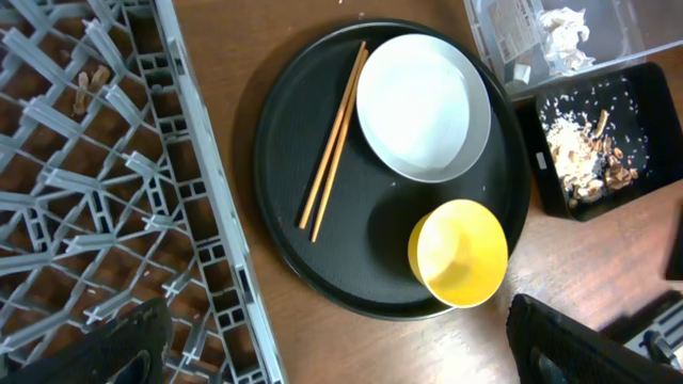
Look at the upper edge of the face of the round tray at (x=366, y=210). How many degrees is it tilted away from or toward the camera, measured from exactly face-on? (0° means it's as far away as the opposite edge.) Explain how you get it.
Normal (right, down, forward): x=0.28, y=-0.10, z=-0.95
Result: Away from the camera by 3°.
